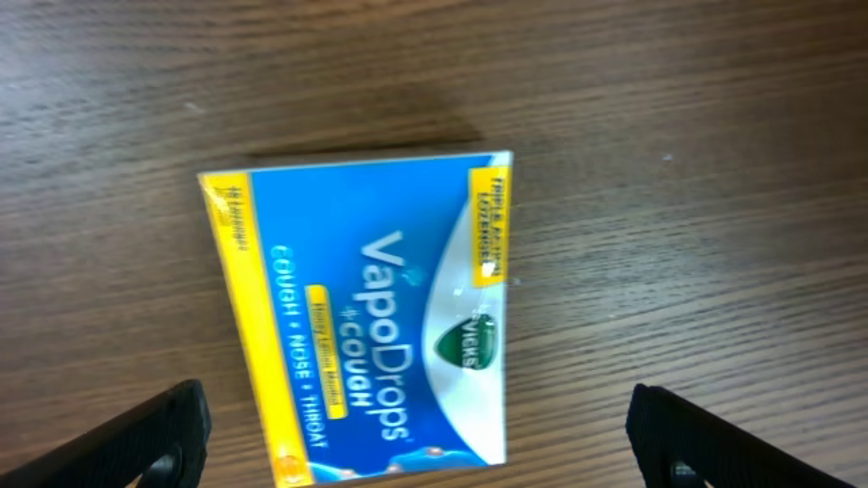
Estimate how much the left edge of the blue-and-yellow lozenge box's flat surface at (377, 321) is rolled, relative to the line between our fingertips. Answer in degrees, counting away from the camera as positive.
-5
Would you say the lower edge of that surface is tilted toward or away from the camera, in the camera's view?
away
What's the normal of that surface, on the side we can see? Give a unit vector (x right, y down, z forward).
[0.09, 0.35, -0.93]
